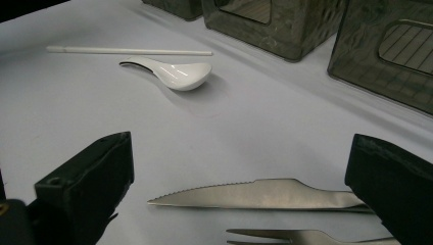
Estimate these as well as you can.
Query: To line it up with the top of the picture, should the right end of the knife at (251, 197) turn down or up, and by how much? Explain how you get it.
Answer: Ends: right (368, 195); left (148, 198)
Result: Turn it down by 1°.
